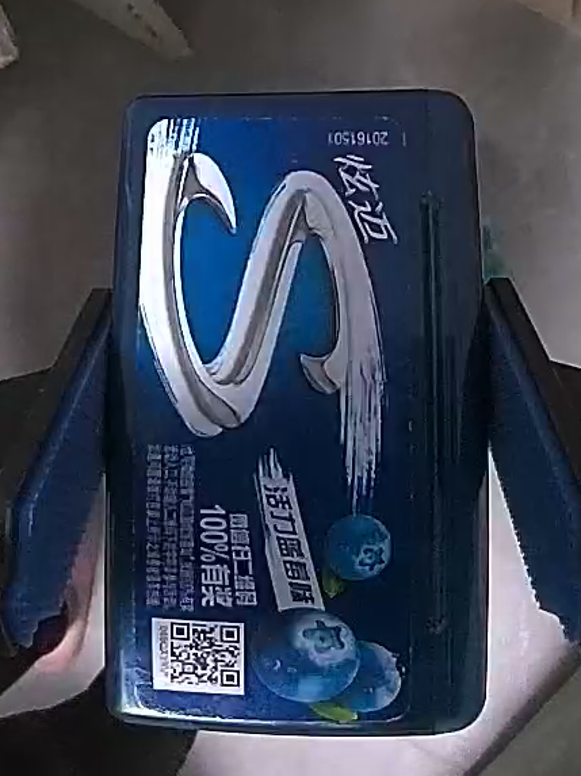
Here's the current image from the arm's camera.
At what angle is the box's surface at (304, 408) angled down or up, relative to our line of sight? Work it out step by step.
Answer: Normal (right, down, forward): x=-0.05, y=-0.06, z=-1.00
Result: 2 degrees up
